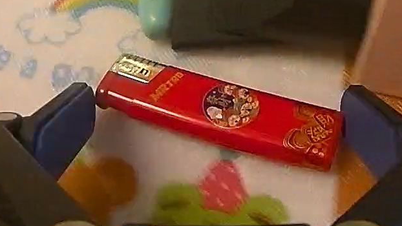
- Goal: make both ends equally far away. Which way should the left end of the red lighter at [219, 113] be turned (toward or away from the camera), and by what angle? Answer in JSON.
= {"turn": "toward", "degrees": 12}
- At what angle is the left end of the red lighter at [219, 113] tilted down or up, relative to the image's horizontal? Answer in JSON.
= {"direction": "up", "degrees": 18}
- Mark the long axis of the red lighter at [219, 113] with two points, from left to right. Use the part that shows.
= [101, 73] and [337, 148]
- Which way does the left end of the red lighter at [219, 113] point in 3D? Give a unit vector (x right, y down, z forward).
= [-0.92, -0.31, 0.23]
